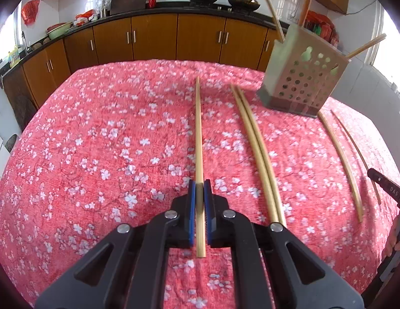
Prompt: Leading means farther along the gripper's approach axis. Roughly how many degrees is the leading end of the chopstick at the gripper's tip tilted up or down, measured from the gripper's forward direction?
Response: up by 35°

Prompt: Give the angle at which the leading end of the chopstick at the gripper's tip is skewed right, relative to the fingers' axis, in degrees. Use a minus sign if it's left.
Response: -1

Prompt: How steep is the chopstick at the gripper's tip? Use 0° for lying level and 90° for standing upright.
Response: 2°

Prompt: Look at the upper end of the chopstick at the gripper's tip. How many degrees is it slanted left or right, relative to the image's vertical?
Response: left by 1°

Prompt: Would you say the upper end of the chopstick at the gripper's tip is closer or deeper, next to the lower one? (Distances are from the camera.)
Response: deeper

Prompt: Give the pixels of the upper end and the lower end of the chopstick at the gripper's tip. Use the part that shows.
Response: (197, 76) and (201, 257)

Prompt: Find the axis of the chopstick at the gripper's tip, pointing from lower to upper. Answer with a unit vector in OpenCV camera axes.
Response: (-0.02, -0.80, 0.61)

